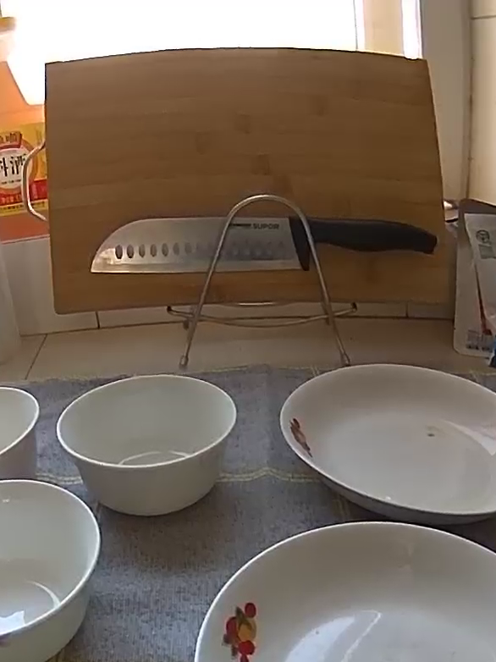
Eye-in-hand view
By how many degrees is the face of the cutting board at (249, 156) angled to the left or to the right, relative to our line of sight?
to the right by 3°
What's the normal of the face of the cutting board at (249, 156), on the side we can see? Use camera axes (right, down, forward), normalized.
[0.05, -0.02, -1.00]
